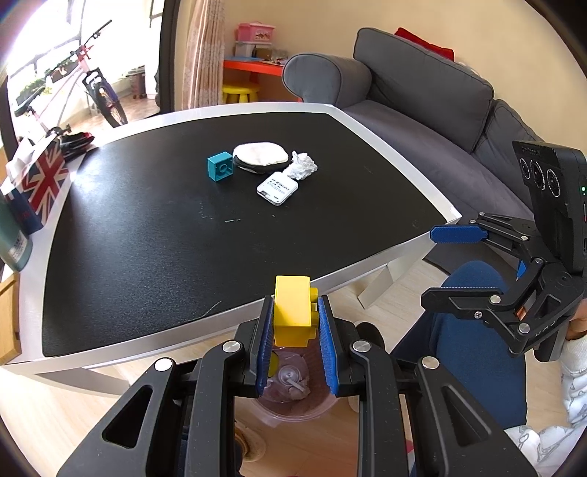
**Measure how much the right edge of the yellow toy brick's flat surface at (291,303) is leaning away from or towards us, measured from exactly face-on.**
away by 3°

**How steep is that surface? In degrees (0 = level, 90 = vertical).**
7°

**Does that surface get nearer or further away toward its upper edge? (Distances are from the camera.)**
further away

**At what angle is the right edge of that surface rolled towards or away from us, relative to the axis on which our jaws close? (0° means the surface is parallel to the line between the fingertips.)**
away by 3°

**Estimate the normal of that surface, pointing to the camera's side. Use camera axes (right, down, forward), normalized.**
x=0.06, y=-0.64, z=-0.77

